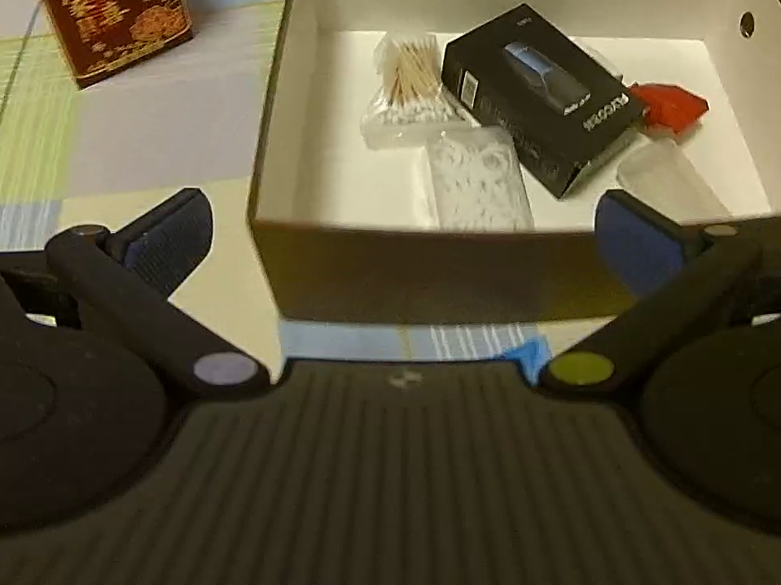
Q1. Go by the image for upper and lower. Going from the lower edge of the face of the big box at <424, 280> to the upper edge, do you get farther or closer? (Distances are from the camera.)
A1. closer

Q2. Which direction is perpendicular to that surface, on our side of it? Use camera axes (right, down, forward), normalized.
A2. x=-0.02, y=0.93, z=-0.37

